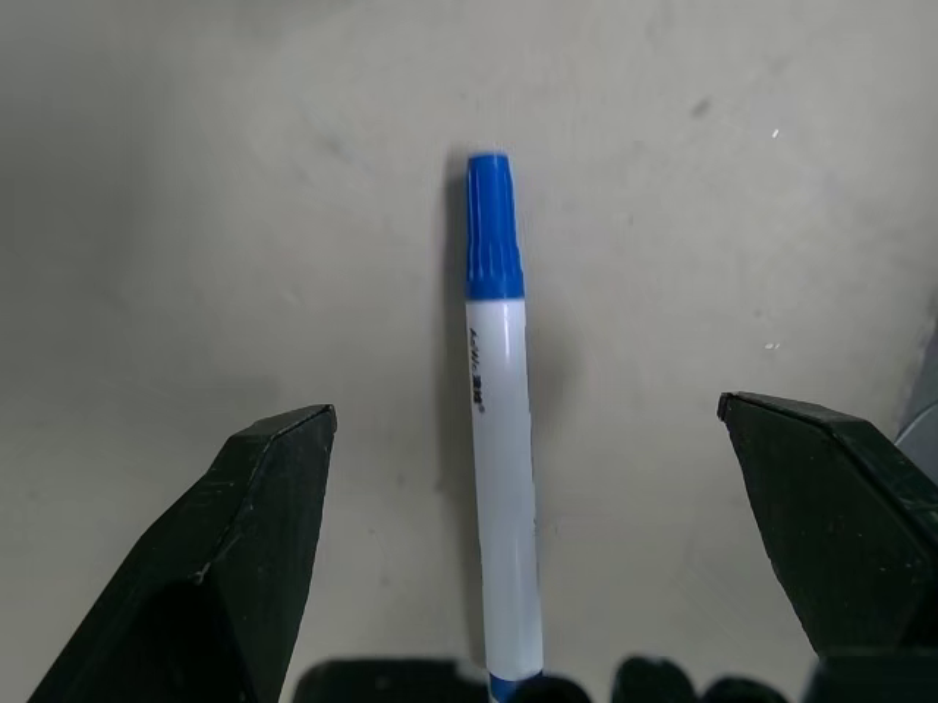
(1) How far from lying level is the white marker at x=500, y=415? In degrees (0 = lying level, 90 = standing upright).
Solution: 1 degree
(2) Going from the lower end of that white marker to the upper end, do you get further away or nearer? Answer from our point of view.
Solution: nearer
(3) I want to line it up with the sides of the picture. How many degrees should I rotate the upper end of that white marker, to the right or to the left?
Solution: turn it 3 degrees right
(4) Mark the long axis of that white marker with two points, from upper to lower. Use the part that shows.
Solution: x=485, y=154 and x=516, y=701
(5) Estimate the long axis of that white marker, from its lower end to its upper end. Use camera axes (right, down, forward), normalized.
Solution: x=-0.06, y=-0.99, z=-0.15
